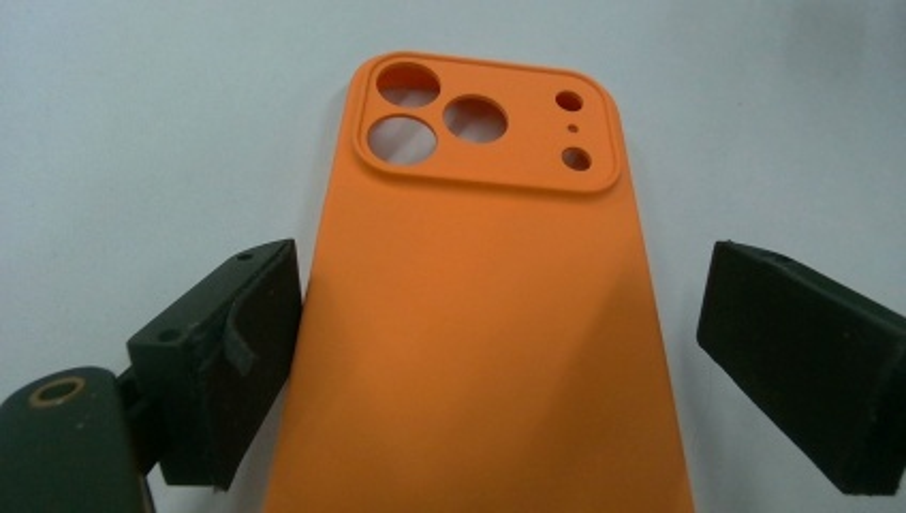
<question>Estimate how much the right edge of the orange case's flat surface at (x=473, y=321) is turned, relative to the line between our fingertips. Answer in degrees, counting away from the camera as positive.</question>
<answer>4</answer>
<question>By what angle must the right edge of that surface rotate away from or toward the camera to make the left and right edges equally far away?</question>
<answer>turn it toward the camera by 7 degrees</answer>
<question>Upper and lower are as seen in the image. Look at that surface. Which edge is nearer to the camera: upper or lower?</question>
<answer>lower</answer>
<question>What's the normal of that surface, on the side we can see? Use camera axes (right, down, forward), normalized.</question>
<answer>x=0.08, y=-0.43, z=-0.90</answer>
